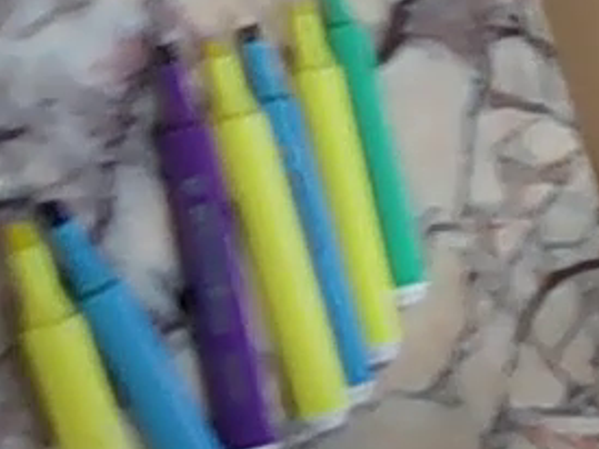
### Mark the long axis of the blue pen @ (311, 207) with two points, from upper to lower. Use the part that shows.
(254, 26) and (366, 388)

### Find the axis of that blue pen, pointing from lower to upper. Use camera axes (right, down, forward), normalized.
[-0.30, -0.95, 0.02]

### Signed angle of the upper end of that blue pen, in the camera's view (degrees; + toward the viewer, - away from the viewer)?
-2

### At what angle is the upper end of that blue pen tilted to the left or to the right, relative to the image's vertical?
left by 17°

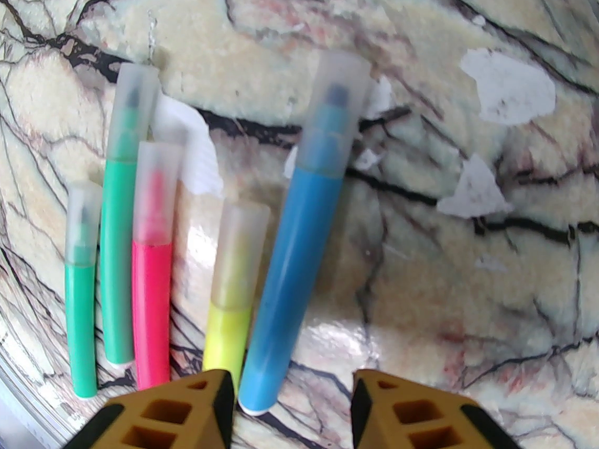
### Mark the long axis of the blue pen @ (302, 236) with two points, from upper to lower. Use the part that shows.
(350, 53) and (250, 414)

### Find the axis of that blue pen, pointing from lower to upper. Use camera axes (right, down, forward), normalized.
[0.25, -0.95, -0.20]

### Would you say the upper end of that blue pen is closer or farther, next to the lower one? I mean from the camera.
closer

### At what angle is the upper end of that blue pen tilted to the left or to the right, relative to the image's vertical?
right by 15°

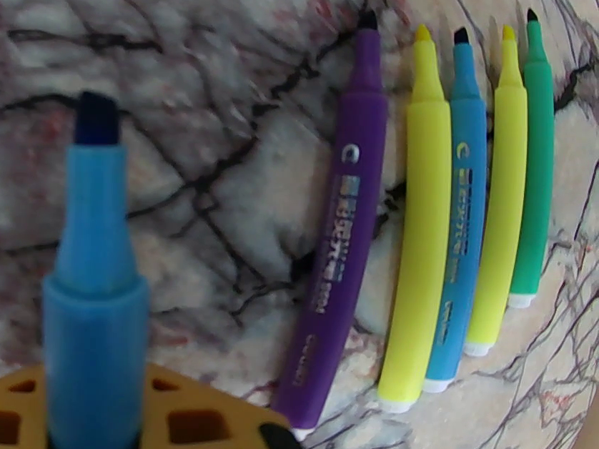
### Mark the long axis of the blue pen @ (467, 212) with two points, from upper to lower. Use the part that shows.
(459, 28) and (436, 392)

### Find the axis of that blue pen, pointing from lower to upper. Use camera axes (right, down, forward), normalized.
[0.06, -1.00, -0.04]

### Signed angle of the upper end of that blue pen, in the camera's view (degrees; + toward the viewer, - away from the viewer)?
1

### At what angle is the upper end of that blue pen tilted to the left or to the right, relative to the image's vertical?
right by 4°

